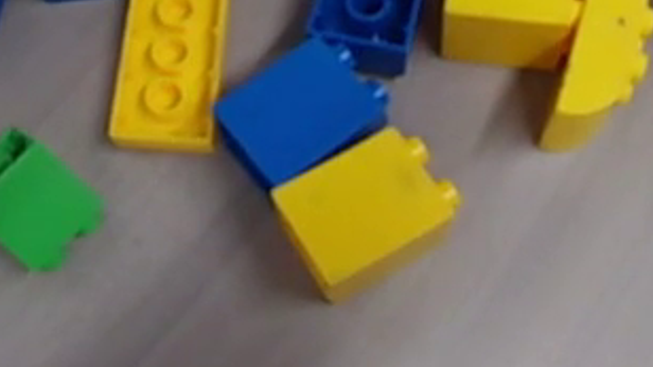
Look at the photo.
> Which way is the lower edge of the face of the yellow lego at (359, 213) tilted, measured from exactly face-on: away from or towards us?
Towards
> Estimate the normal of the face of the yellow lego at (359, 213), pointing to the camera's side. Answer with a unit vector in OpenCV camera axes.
(-0.02, -0.30, -0.95)
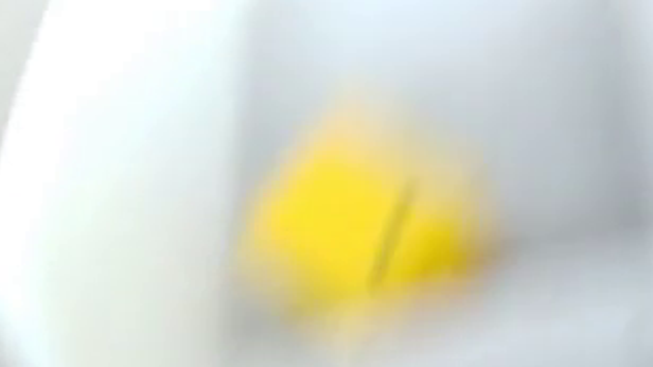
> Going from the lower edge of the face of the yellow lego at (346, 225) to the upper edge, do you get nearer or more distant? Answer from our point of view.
More distant
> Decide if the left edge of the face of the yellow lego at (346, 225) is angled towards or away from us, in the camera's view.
Away
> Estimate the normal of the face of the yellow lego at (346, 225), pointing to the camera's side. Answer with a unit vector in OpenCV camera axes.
(-0.38, -0.51, -0.77)
